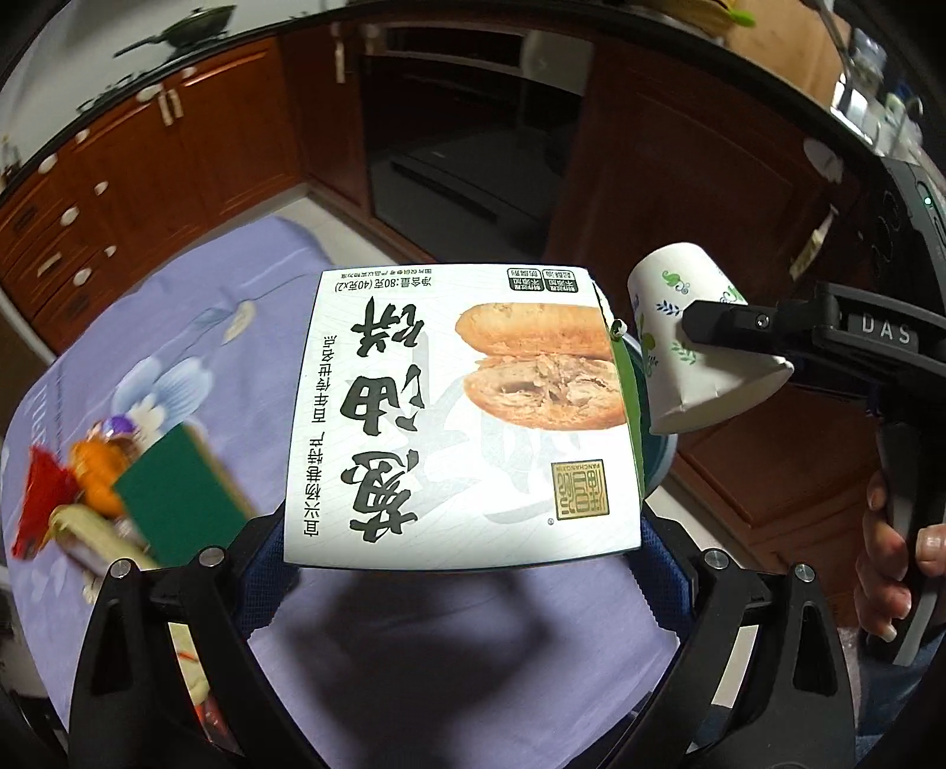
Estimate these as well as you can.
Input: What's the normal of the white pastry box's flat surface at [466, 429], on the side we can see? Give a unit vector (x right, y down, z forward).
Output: [0.08, -0.41, -0.91]
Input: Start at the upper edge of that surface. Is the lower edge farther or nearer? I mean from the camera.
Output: Nearer.
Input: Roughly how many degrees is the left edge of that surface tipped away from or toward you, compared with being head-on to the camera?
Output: 4 degrees toward.
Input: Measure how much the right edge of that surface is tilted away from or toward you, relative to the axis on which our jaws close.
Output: 2 degrees away.
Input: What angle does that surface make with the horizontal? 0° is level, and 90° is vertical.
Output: 8 degrees.
